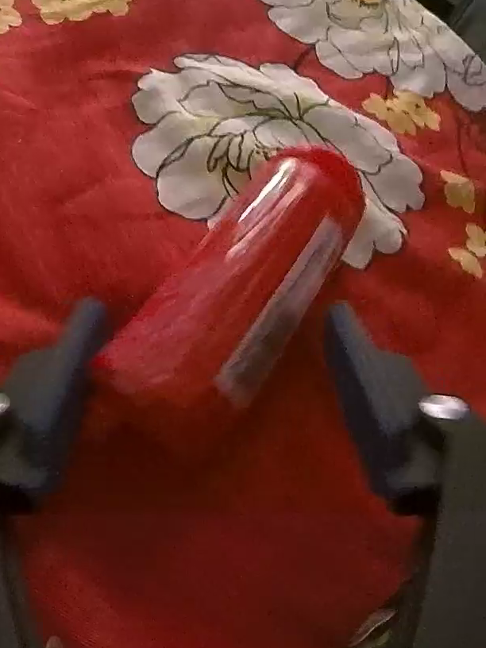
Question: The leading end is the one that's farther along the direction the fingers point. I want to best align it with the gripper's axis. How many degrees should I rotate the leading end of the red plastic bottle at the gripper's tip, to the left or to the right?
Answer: turn it 35 degrees to the left

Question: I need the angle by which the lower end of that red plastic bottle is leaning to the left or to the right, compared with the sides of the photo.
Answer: 34 degrees to the left

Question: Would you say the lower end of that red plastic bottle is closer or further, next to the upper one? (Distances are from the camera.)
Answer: closer

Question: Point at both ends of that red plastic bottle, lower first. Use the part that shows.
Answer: [143, 438] and [336, 152]

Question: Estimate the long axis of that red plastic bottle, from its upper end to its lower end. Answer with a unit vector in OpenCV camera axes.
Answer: [-0.49, 0.75, -0.44]

